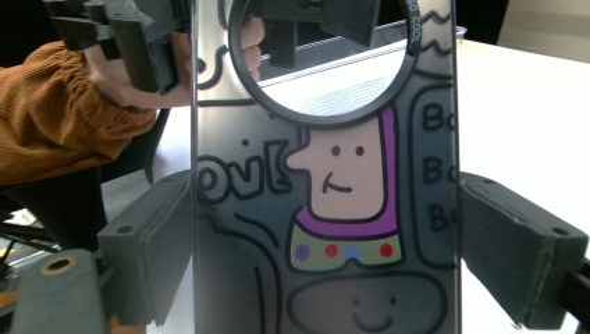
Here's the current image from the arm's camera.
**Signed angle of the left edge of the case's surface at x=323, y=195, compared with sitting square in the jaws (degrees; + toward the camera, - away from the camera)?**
-3

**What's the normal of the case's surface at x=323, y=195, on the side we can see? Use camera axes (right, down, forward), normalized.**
(-0.04, 0.02, -1.00)

